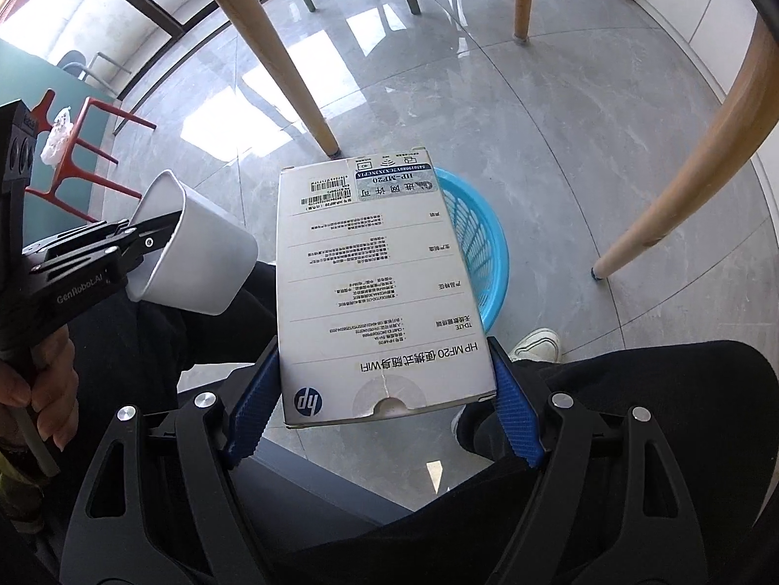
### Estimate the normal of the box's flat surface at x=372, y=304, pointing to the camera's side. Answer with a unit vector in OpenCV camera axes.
x=-0.01, y=-0.34, z=-0.94

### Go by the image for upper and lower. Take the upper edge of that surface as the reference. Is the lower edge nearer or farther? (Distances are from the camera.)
Nearer

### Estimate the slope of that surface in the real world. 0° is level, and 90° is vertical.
22 deg

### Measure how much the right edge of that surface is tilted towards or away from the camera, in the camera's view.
4 deg towards

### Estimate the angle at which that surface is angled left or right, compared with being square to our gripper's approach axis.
2 deg left

